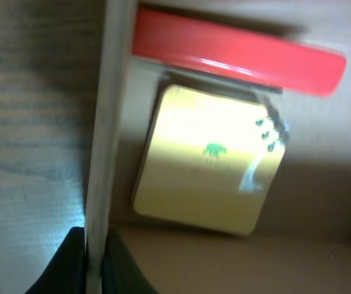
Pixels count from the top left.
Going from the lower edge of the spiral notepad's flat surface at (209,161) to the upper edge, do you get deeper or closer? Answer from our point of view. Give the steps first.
Normal (right, down, forward): [0.31, 0.25, -0.92]
Result: closer
